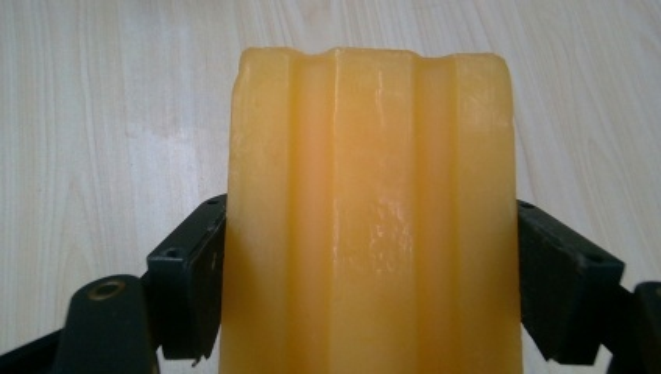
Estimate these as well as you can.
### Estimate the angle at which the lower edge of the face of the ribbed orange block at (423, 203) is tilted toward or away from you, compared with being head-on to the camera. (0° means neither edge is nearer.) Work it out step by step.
Normal (right, down, forward): x=-0.01, y=-0.09, z=-1.00
Result: 3 degrees toward me

